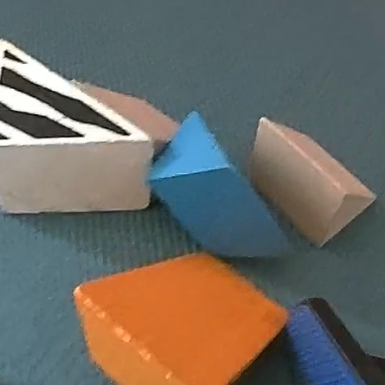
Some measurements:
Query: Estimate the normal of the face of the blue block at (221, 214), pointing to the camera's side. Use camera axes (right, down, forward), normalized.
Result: [-0.22, 0.69, -0.69]
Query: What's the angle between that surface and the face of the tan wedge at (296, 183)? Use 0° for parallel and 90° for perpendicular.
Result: 32 degrees
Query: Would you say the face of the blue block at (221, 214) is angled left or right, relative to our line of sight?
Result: left
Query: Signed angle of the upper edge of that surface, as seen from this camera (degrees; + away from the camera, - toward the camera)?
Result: -47
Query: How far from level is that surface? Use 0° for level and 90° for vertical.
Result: 81 degrees
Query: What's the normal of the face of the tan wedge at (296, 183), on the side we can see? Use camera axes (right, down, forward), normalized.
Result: [-0.71, 0.52, -0.48]
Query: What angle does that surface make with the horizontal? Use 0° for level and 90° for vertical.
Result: 88 degrees
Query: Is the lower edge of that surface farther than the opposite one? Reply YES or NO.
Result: YES
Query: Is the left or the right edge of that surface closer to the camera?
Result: right
